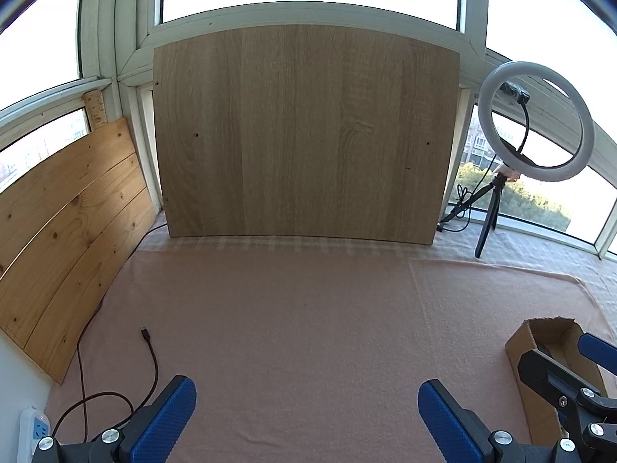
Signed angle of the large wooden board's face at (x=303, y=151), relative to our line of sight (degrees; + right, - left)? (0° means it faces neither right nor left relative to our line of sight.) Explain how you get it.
Normal (right, down, forward): x=-0.02, y=0.39, z=-0.92
Result: -2
